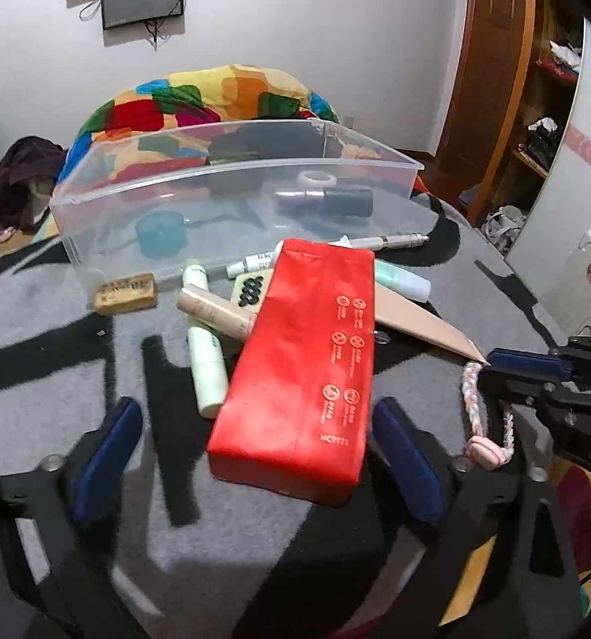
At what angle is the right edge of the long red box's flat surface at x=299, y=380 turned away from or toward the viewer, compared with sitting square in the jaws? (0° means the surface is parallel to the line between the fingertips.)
toward the viewer by 2 degrees
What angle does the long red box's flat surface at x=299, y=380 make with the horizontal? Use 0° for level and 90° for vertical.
6 degrees
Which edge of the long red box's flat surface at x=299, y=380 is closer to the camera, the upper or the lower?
the lower edge
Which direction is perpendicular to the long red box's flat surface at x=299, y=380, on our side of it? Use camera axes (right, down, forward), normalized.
[0.08, -0.61, -0.79]
